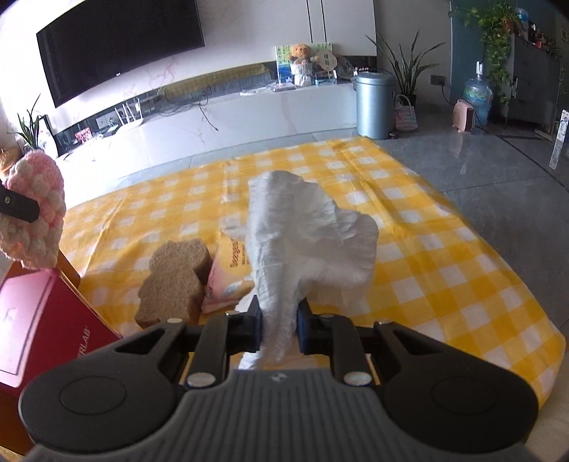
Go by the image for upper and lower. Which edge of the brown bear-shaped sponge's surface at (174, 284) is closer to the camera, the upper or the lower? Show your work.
Normal (right, down, forward): [-0.13, -0.74, -0.65]
Result: Lower.
